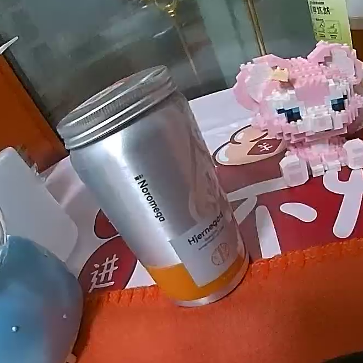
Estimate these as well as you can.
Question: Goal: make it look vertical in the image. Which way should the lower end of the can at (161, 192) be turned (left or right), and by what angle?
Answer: Turn it 30° left.

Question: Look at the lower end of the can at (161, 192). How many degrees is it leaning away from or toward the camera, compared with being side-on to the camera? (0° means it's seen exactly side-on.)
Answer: 25° away.

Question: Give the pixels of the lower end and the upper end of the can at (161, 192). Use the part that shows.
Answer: (223, 296) and (104, 89)

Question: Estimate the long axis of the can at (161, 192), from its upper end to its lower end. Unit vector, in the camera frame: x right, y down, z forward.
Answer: (0.44, 0.82, 0.37)

